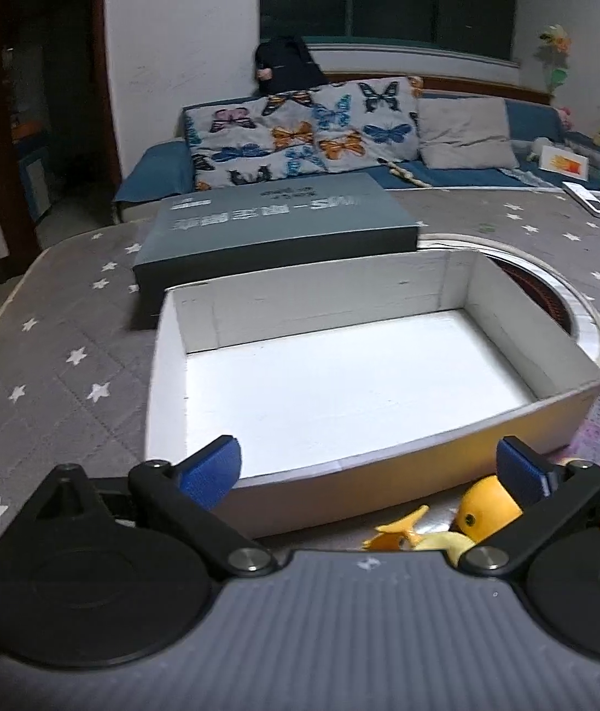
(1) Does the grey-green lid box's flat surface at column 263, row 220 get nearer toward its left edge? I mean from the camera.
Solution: no
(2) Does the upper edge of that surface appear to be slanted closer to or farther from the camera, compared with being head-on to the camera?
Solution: farther
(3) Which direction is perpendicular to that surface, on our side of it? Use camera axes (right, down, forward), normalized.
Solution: x=-0.08, y=-0.75, z=-0.66
